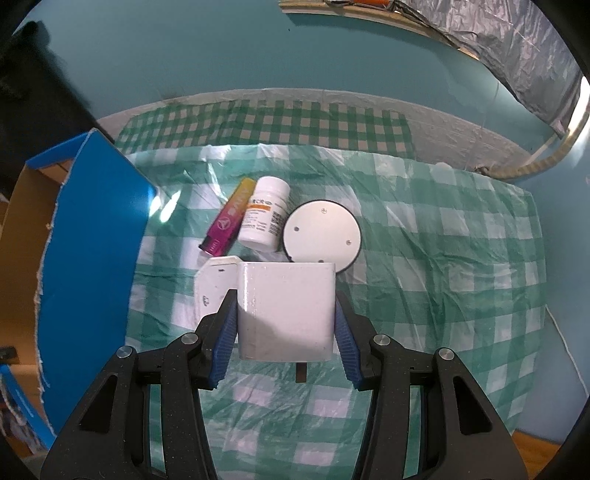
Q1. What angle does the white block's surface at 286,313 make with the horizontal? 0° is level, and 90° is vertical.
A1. 10 degrees

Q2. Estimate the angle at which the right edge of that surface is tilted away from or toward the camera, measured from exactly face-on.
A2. 0 degrees

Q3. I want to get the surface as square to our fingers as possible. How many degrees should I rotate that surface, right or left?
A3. 0 degrees

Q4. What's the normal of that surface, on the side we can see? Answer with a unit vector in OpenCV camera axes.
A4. [0.04, -0.14, -0.99]

